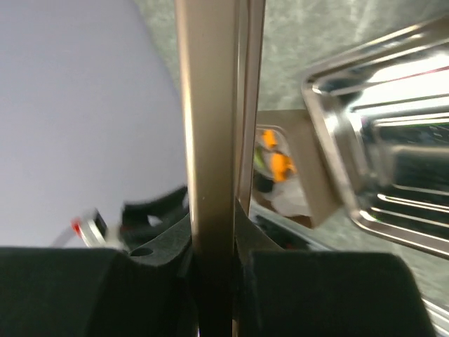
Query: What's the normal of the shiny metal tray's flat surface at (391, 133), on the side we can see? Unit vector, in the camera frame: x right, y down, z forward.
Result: x=-0.80, y=0.51, z=-0.33
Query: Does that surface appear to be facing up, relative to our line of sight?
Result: nope
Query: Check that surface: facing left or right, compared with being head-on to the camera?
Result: left
